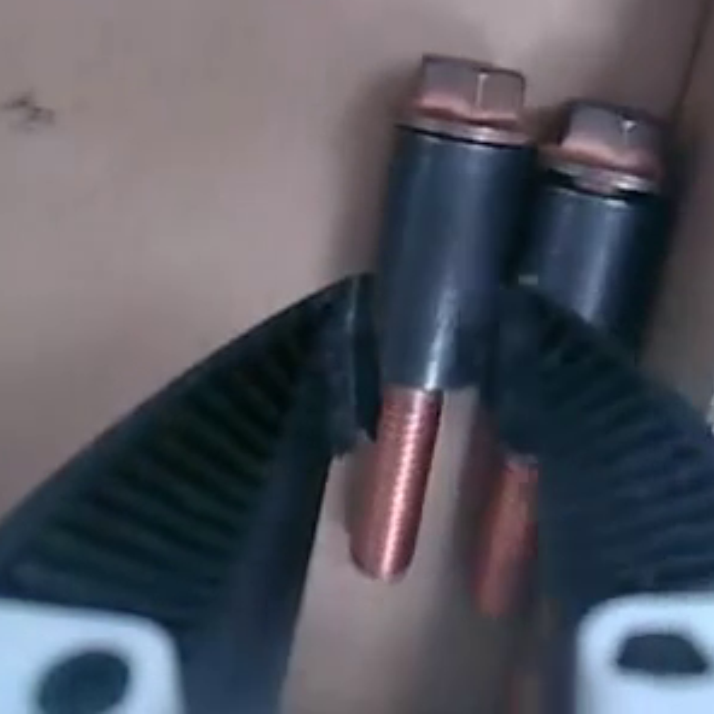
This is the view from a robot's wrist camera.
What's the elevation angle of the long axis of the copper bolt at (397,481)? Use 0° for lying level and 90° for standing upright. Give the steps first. Ends: upper (418,389); lower (375,578)
Axis, lower to upper (right, down, forward): (0.18, -0.90, -0.40)
Up: (-0.08, 0.28, -0.96)
Result: 7 degrees.
